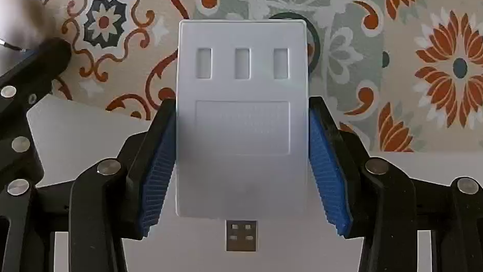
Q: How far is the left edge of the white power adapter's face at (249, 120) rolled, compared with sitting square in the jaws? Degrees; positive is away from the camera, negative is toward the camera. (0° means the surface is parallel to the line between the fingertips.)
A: 1
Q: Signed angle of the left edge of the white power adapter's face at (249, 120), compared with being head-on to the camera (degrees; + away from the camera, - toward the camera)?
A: 0
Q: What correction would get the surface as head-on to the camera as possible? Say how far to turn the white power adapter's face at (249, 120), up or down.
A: turn it 3 degrees up
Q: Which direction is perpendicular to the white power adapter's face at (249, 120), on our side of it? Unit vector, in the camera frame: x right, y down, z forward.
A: x=-0.02, y=0.10, z=-0.99
